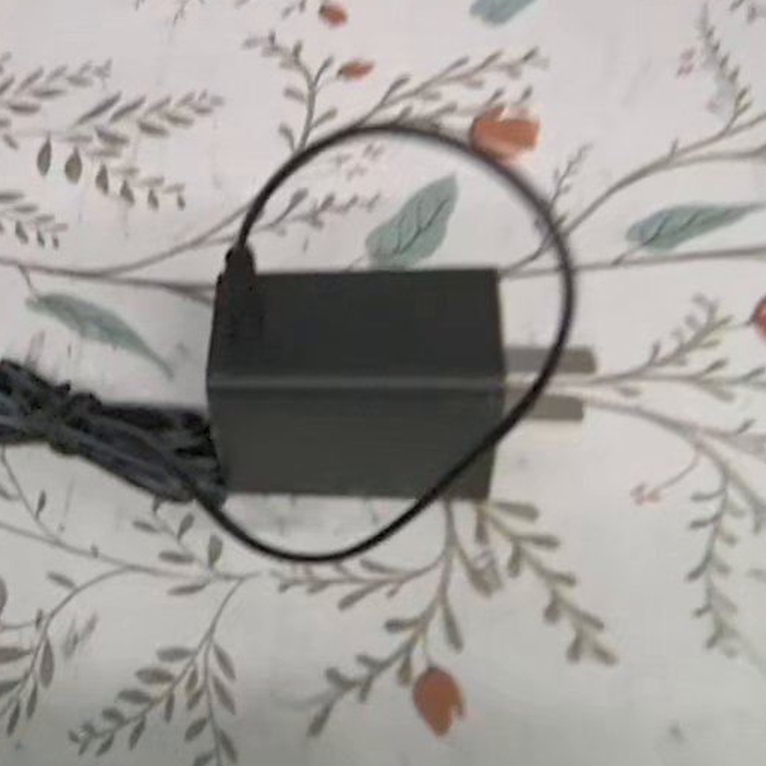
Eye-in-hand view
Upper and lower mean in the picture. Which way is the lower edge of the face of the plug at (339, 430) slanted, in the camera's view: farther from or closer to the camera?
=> Farther from the camera
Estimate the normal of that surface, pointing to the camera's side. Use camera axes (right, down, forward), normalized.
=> [0.01, 0.79, -0.62]
